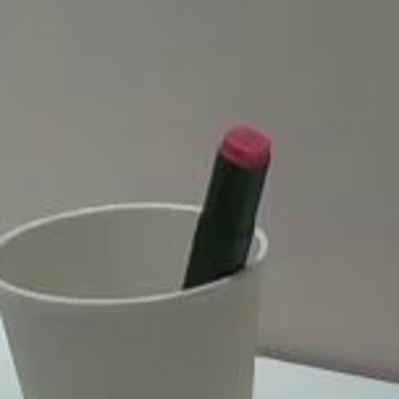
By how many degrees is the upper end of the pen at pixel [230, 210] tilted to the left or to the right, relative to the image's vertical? Right by 16 degrees.
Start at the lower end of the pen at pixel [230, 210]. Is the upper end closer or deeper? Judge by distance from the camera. Closer.
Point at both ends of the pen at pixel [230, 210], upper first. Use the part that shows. [253, 128] and [207, 293]
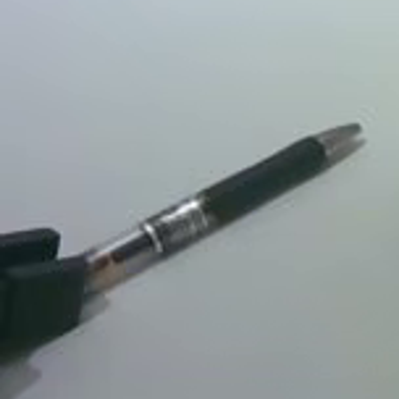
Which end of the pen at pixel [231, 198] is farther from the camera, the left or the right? Right.
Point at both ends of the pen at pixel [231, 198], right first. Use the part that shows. [360, 129] and [80, 279]
